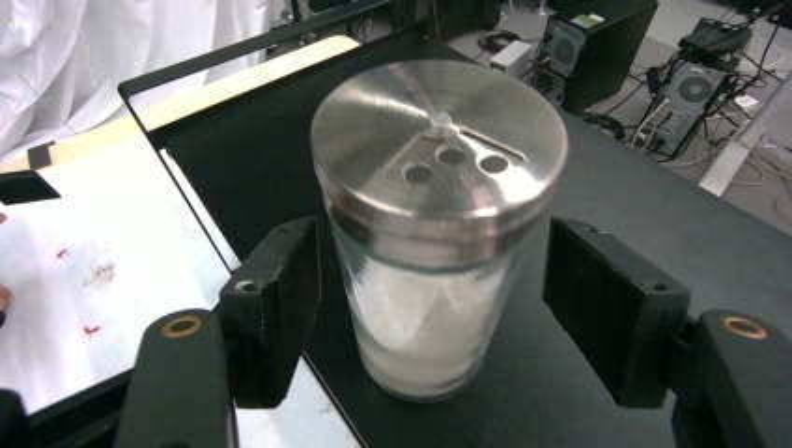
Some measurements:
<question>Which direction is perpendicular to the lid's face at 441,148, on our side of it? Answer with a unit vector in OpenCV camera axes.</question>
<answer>x=-0.01, y=-0.62, z=-0.79</answer>
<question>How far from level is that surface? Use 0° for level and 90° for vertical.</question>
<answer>1°.</answer>
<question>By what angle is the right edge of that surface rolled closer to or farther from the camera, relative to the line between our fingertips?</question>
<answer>1° closer to the camera.</answer>
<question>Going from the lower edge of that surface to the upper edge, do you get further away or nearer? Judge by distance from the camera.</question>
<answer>Further away.</answer>
